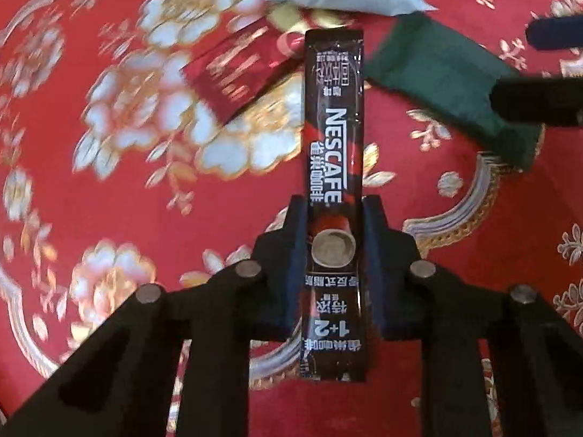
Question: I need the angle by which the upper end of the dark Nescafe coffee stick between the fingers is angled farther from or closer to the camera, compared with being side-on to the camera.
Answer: farther by 6 degrees

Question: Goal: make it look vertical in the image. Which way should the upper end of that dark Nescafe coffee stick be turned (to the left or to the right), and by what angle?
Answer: turn it left by 1 degree

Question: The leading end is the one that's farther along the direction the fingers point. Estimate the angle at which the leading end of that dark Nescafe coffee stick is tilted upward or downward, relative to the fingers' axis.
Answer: up by 56 degrees

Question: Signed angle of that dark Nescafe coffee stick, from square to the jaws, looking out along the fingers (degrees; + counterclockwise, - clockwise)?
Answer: -1

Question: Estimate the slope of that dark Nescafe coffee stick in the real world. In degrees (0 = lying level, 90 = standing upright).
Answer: 2 degrees

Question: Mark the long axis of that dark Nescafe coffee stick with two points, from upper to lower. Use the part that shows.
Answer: (336,29) and (331,381)

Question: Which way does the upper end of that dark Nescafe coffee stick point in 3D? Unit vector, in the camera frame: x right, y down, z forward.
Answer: [0.04, -1.00, 0.03]

